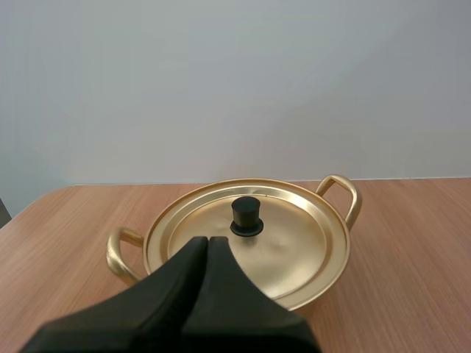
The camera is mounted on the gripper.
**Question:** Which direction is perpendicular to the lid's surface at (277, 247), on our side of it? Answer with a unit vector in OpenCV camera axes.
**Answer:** x=-0.11, y=-0.90, z=-0.42

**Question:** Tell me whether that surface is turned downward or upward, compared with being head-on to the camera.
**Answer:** Upward

